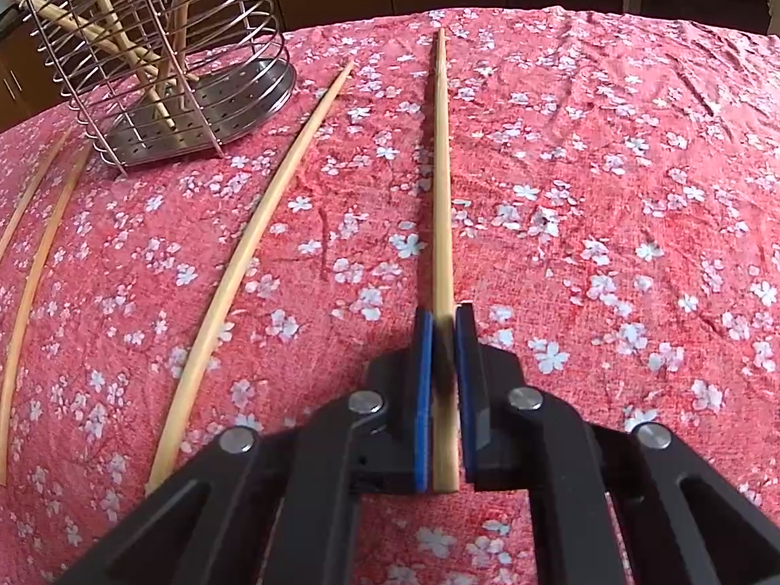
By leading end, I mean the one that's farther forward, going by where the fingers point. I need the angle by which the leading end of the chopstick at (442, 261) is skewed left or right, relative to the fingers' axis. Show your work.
Ends: upper (440, 28); lower (446, 492)
Axis, lower to upper (right, down, forward): [0.06, -0.86, 0.51]
Fingers: [0.12, -0.42, 0.90]
Result: 1 deg left
